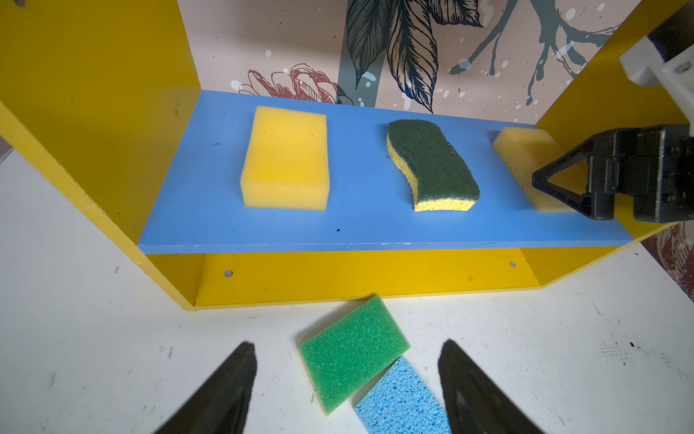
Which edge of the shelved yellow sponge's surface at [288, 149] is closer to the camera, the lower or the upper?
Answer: lower
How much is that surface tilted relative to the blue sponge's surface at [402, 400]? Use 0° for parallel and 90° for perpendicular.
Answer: 1 degree
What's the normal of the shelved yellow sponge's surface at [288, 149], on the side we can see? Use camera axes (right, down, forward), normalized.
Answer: [0.18, -0.56, -0.81]
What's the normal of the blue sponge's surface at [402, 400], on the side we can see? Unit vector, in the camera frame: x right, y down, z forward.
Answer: [0.17, -0.58, -0.80]
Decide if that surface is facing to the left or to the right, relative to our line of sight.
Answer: right
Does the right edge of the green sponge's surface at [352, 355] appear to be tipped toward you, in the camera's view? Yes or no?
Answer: no
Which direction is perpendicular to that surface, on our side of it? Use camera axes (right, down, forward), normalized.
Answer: [0.18, -0.56, -0.81]
